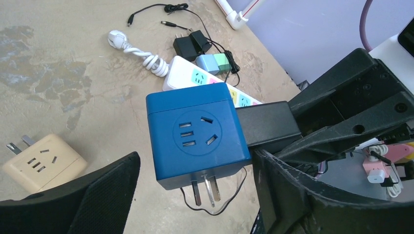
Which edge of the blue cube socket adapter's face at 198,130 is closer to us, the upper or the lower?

lower

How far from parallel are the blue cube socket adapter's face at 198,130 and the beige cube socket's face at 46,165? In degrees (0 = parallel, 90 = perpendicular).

29 degrees

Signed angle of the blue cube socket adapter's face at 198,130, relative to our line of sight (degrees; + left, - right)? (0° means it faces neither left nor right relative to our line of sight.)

-2

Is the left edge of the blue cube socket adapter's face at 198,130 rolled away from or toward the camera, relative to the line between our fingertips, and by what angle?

4 degrees toward

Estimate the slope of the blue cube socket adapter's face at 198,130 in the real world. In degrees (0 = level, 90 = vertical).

29 degrees

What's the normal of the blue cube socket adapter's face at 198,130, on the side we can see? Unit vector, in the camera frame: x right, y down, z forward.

(0.07, -0.40, -0.91)

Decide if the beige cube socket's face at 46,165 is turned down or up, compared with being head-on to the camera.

up

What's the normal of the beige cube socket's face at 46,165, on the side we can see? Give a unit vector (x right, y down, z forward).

(0.54, -0.34, -0.77)

